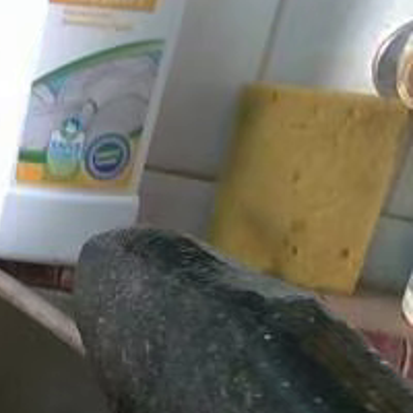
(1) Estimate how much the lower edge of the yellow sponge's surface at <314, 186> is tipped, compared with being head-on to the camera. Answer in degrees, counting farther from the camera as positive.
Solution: 11
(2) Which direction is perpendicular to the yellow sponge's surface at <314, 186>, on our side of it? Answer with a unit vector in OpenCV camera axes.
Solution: (0.05, 0.20, -0.98)
